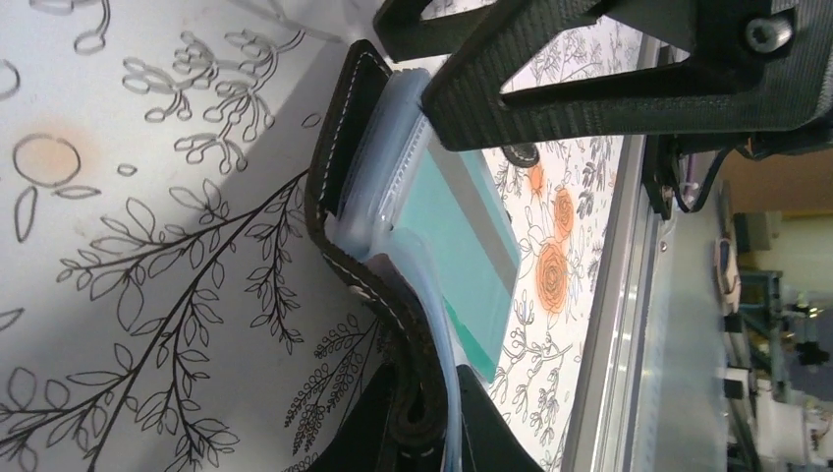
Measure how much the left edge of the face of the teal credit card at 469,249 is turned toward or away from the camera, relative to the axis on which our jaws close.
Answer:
toward by 61°
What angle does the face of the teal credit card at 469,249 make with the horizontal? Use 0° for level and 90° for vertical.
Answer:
11°
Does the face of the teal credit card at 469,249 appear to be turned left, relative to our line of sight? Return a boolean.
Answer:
false
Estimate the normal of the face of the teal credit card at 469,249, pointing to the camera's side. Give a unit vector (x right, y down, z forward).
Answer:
[0.86, -0.07, -0.51]
